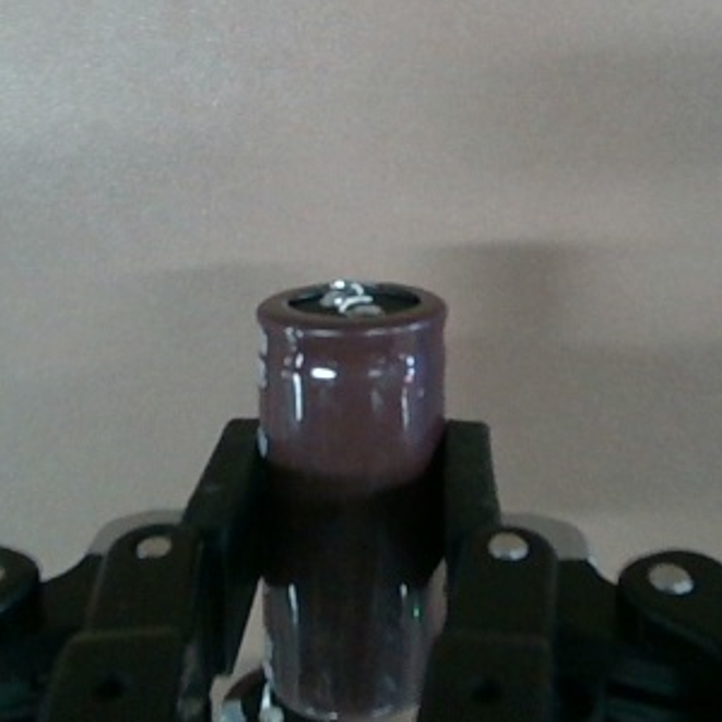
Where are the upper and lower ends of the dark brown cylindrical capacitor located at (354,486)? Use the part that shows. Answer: (353,282) and (354,720)
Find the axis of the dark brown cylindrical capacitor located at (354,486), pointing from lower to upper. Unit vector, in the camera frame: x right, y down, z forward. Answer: (-0.01, -0.96, -0.28)
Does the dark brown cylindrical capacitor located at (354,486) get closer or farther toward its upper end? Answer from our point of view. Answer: closer
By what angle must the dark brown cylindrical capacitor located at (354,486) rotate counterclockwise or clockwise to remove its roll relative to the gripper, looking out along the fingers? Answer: turn it 1° counterclockwise
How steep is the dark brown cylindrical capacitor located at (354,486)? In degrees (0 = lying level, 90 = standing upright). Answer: 1°
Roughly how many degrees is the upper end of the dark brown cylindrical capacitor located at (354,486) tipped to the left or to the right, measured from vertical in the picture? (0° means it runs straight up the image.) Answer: 0°
